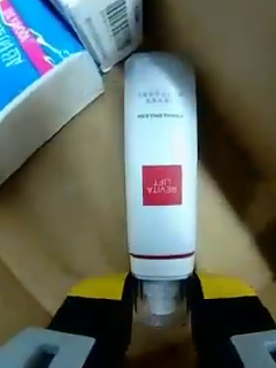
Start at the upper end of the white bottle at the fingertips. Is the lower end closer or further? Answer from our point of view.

further

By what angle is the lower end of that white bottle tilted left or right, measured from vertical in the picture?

0 degrees

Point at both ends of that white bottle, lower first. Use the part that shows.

(160, 316) and (160, 52)

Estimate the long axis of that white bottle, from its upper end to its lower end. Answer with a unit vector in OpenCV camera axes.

(0.01, 0.99, 0.13)

